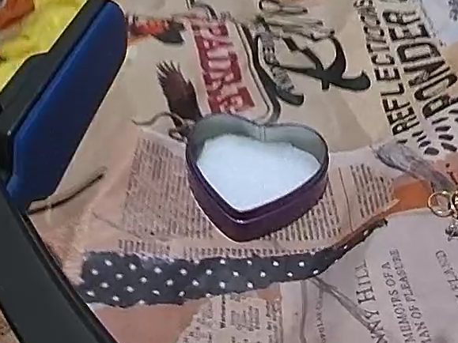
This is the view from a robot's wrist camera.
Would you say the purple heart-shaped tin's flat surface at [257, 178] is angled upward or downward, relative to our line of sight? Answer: Up
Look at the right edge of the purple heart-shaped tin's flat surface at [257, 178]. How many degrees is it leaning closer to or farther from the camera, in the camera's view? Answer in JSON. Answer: {"direction": "closer", "degrees": 1}
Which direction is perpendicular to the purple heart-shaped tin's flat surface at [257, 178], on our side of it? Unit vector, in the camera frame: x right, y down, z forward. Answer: (-0.04, -0.74, -0.67)
